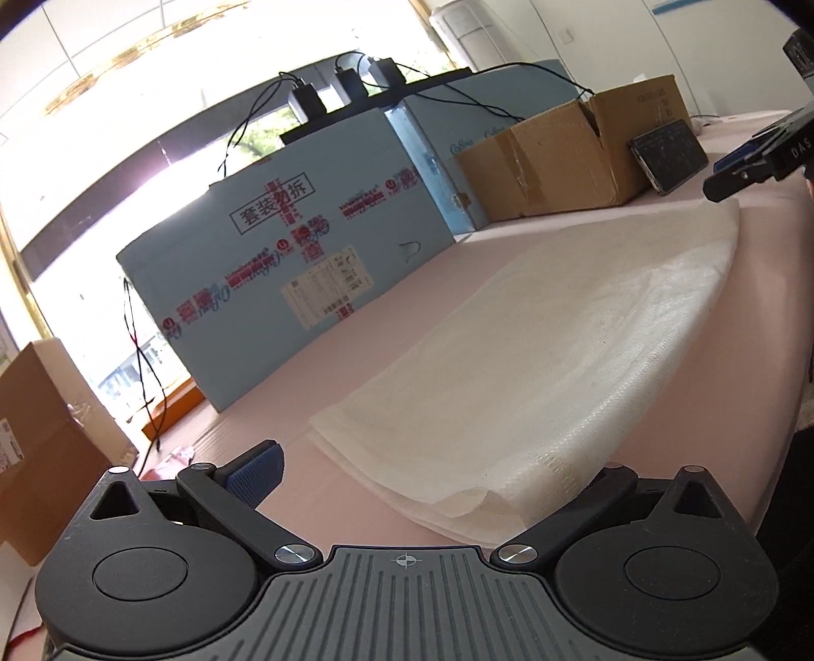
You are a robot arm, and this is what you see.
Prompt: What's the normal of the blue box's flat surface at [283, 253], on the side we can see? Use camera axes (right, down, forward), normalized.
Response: [0.44, 0.06, -0.90]

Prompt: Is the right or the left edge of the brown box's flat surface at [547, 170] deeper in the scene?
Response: Left.

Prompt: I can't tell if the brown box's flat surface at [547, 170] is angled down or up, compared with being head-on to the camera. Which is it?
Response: Down.

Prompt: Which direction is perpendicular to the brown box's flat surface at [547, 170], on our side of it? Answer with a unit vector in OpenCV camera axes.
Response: [-0.79, 0.59, -0.19]

